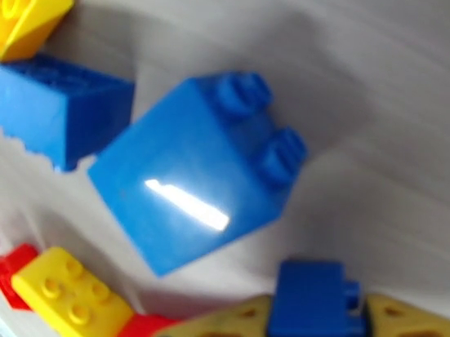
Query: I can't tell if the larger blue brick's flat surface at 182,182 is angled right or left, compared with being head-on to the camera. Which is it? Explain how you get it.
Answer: Normal (right, down, forward): x=-0.36, y=0.28, z=-0.89
Result: left
